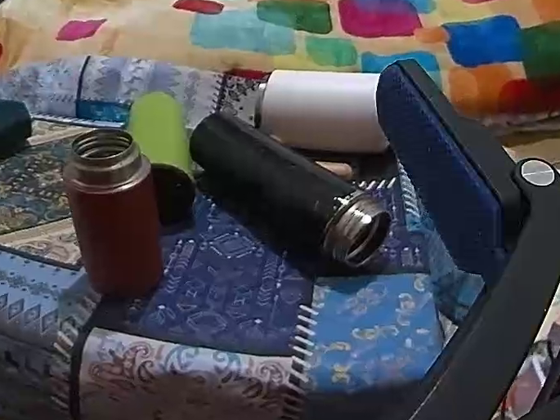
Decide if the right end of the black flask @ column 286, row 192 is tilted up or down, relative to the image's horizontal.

Down.

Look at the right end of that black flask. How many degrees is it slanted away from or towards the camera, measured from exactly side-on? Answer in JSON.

{"direction": "towards", "degrees": 38}

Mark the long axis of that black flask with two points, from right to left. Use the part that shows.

column 380, row 249 and column 194, row 129

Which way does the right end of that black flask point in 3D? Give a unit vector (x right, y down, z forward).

x=0.66, y=0.48, z=-0.58

